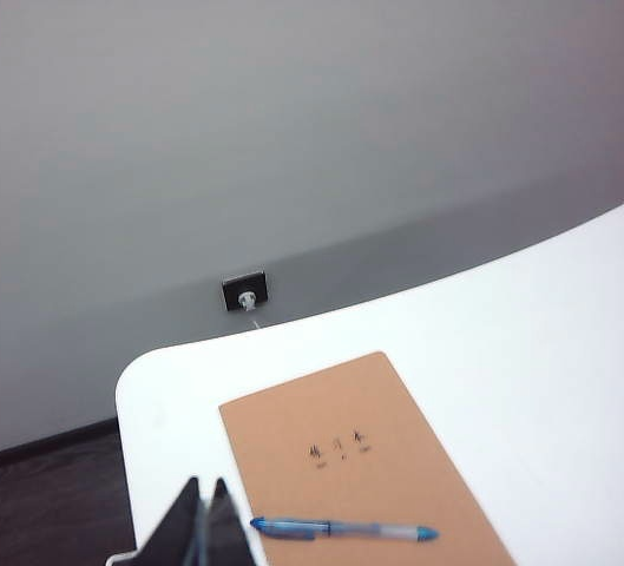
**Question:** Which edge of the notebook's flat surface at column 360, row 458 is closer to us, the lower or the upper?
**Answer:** the lower edge

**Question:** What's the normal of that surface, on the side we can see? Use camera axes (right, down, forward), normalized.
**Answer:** (-0.03, -0.68, -0.73)

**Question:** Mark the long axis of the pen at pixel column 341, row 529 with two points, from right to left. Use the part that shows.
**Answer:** column 438, row 532 and column 250, row 526

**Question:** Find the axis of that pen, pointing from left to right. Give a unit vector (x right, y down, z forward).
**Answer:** (1.00, -0.01, 0.03)

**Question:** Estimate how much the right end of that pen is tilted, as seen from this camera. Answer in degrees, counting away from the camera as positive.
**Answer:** 4

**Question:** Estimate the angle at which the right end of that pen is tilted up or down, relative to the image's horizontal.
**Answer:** down by 2 deg

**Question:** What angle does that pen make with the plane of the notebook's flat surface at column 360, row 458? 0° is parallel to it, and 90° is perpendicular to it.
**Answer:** 3 deg

